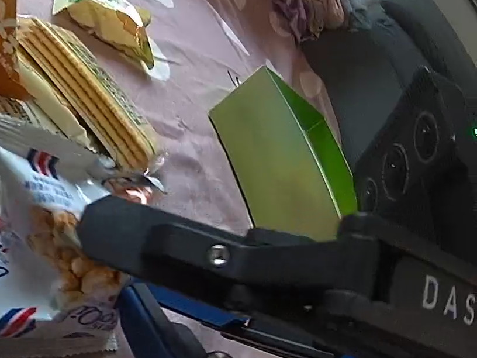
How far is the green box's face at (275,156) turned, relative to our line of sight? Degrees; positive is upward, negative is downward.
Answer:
7
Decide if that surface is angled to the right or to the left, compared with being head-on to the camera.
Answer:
Left
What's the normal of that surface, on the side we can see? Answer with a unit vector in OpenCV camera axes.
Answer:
[-0.48, -0.07, -0.87]
